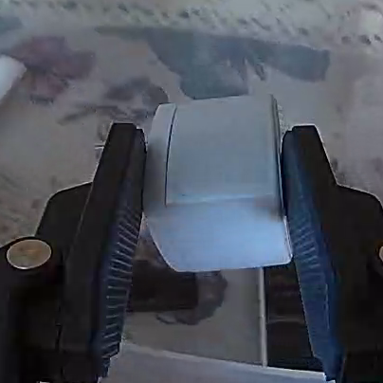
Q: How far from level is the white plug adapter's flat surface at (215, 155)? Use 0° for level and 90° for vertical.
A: 2 degrees
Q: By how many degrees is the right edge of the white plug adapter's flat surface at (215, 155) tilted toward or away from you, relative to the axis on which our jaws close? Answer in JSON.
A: {"direction": "toward", "degrees": 5}
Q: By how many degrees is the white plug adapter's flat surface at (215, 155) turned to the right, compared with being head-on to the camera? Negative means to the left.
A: -6
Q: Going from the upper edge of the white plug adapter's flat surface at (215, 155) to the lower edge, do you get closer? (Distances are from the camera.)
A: yes
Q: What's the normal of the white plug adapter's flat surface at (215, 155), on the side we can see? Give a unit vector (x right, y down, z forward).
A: (-0.10, -0.60, -0.80)
